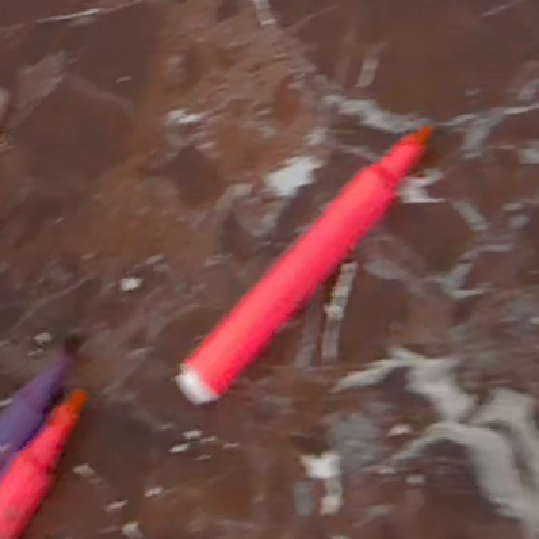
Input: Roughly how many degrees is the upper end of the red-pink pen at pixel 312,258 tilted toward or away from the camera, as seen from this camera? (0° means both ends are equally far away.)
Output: Away by 2°.
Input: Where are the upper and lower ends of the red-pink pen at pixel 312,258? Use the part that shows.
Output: 428,130 and 187,397
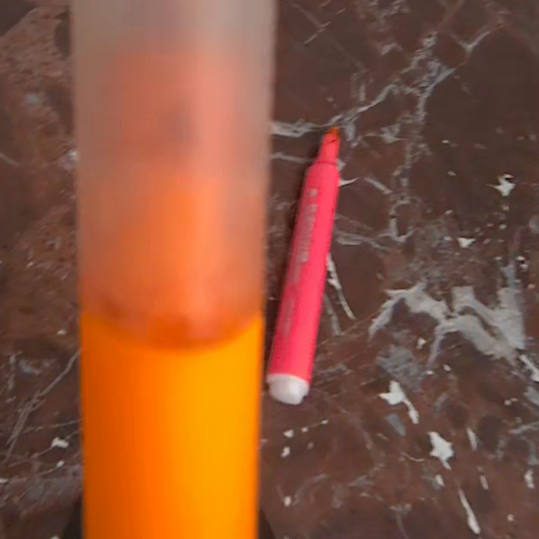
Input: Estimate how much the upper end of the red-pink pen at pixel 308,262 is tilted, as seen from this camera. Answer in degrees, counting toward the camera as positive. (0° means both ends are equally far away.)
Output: -31
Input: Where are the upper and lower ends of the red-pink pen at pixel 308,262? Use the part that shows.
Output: 331,128 and 284,402
